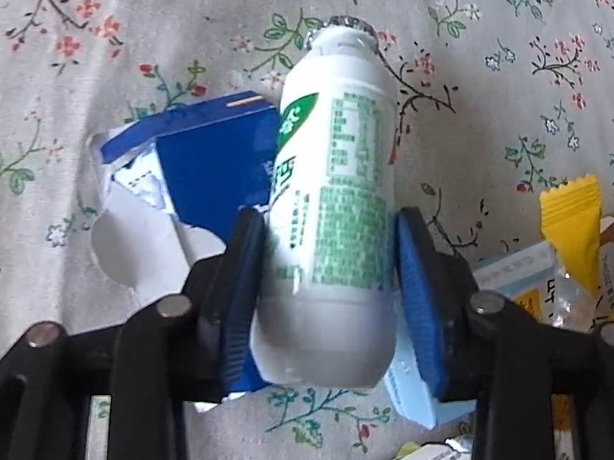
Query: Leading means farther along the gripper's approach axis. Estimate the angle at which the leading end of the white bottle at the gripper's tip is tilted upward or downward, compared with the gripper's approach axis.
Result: Upward by 37 degrees.
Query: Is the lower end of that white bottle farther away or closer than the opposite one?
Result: Closer.
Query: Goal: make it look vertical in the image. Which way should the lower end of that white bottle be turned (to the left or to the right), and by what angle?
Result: Turn it to the right by 4 degrees.
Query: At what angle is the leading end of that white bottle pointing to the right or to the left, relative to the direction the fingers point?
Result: To the right by 5 degrees.
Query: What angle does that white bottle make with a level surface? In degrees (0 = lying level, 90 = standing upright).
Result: 13 degrees.
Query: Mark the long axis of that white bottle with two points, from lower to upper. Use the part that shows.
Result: <320, 386> and <345, 16>
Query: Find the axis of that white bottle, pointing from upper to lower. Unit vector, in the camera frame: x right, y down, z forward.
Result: x=-0.09, y=0.92, z=-0.38
